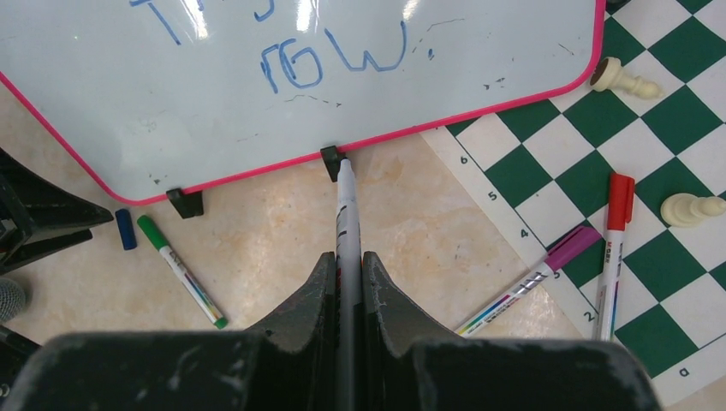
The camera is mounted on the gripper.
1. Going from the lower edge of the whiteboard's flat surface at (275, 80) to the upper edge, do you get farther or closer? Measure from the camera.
closer
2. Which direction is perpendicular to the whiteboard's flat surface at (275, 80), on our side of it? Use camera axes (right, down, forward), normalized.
x=-0.02, y=0.64, z=-0.77
